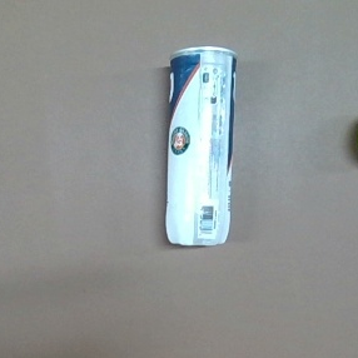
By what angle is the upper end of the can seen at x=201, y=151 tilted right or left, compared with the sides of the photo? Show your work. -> Ends: upper x=204, y=47; lower x=198, y=245
Result: 2 degrees right.
